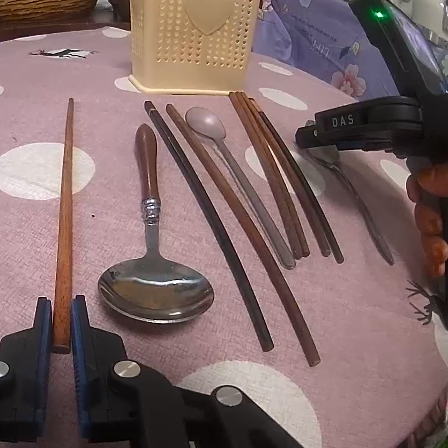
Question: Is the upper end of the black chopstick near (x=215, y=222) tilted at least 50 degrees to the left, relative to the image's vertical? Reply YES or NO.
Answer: NO

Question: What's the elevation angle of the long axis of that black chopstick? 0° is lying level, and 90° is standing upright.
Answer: 1 degree.

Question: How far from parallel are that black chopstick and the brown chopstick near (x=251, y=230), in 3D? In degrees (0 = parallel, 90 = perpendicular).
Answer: 1 degree.

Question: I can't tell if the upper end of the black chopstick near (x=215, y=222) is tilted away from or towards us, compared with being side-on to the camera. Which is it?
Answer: Away.

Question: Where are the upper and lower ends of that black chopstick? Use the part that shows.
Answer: (x=145, y=101) and (x=269, y=350)

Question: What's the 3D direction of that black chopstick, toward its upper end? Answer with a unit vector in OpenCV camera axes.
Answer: [-0.37, -0.68, 0.63]

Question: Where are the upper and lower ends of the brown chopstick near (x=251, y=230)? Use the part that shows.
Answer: (x=166, y=106) and (x=315, y=365)

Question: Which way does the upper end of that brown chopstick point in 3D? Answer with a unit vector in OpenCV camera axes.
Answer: [-0.38, -0.68, 0.63]

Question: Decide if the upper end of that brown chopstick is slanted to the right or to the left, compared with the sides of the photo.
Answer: Left.

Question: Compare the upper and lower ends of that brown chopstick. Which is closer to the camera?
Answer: Lower.

